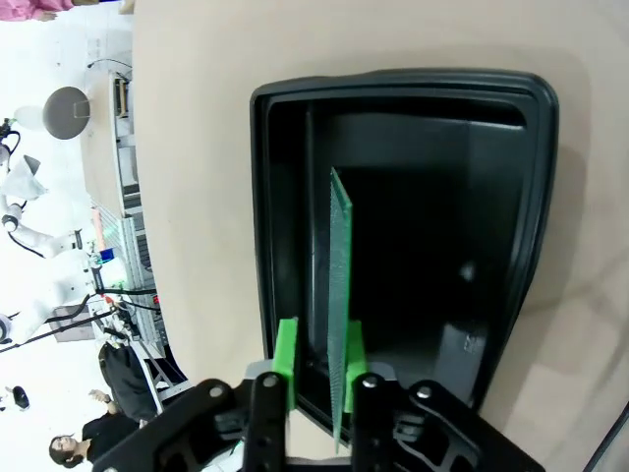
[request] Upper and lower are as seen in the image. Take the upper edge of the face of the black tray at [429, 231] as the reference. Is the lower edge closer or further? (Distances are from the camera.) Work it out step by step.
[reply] Normal (right, down, forward): (-0.72, 0.22, -0.65)
Result: further
